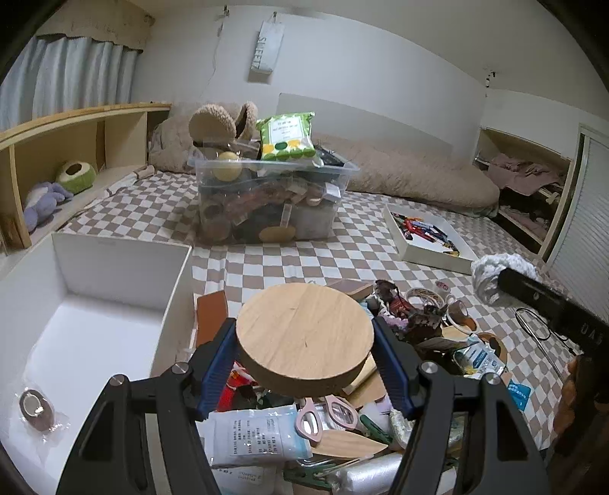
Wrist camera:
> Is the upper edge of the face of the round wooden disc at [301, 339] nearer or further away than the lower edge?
further away
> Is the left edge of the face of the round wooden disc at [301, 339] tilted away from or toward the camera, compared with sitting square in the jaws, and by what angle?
toward the camera by 4 degrees
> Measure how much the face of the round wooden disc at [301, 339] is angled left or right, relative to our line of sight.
right by 6 degrees
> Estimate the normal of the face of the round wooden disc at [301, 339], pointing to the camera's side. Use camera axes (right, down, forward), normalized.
[0.08, -0.90, -0.44]
